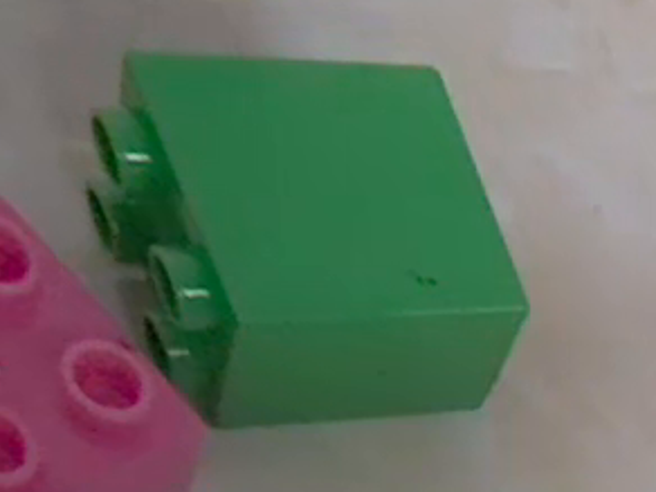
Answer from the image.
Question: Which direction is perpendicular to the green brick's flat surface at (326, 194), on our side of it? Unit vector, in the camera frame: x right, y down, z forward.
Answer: [0.21, -0.47, -0.86]

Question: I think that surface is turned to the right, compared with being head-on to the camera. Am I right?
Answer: Yes

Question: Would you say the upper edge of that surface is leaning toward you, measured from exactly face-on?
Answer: No

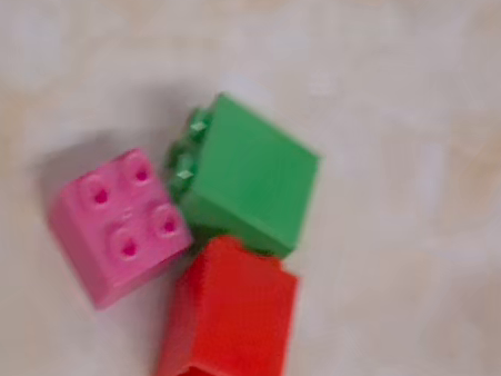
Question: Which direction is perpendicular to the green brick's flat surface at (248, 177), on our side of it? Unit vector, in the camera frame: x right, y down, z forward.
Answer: [0.48, -0.43, -0.77]

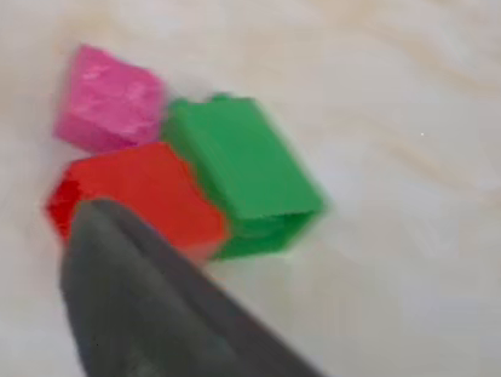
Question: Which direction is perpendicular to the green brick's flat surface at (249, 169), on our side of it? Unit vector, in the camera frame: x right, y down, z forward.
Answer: [0.41, -0.50, -0.77]

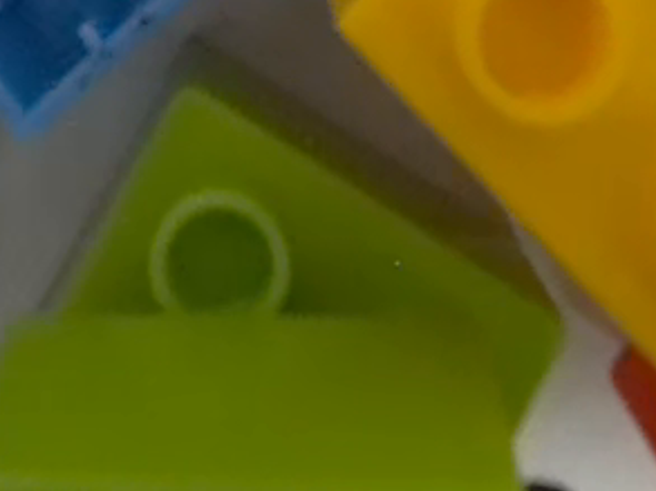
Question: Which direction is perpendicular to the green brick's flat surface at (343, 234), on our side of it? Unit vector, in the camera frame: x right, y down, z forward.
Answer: [0.16, 0.40, -0.90]

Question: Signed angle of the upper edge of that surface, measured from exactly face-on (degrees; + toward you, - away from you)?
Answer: 24

